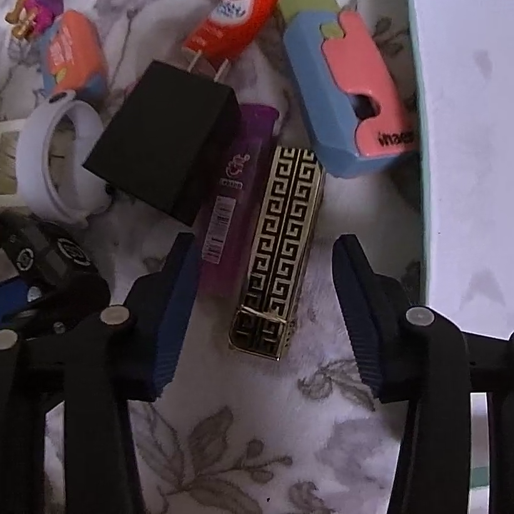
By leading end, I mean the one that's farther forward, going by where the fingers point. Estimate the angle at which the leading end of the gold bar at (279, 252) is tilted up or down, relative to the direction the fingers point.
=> 56 degrees up
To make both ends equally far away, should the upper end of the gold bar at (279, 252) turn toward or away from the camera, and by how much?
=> turn it 3 degrees toward the camera
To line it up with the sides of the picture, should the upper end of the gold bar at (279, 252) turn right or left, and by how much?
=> turn it 12 degrees left
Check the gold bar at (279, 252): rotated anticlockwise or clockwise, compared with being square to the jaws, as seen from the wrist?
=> clockwise
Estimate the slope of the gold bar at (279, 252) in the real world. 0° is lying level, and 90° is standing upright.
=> 1 degree
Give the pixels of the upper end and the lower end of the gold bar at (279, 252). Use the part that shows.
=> (301, 148) and (255, 355)
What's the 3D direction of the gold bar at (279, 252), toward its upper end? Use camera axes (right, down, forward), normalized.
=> (0.22, -0.98, 0.02)
